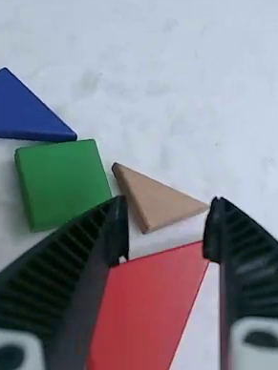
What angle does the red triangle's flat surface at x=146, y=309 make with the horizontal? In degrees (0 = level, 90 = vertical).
3 degrees.
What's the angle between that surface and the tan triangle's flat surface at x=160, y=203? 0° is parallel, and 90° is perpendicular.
7 degrees.
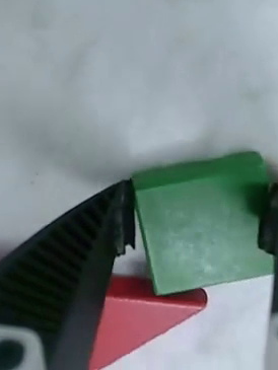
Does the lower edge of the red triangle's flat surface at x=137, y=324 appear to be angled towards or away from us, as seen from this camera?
Away.
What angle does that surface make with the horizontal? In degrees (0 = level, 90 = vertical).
2 degrees.
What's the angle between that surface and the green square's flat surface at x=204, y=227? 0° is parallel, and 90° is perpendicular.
6 degrees.
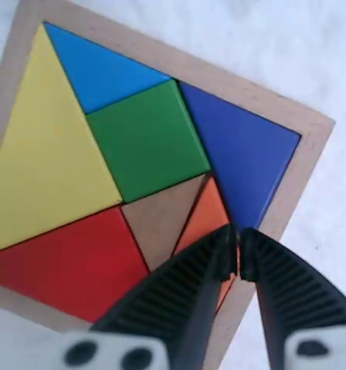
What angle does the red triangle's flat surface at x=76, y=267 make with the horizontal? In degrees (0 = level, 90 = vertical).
3 degrees.
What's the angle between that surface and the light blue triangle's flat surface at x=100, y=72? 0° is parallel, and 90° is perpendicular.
4 degrees.
